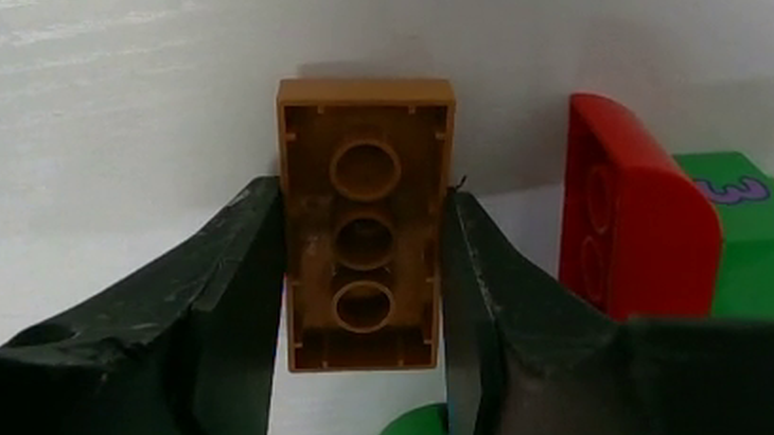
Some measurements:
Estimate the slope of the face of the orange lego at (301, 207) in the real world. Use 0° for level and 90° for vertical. 1°.
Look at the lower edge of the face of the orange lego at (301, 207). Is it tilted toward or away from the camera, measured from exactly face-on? Away.
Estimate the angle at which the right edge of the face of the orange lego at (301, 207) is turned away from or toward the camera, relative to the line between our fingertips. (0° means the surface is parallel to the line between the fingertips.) Away by 5°.
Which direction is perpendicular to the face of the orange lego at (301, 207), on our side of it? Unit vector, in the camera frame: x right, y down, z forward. [0.07, 0.51, -0.86]
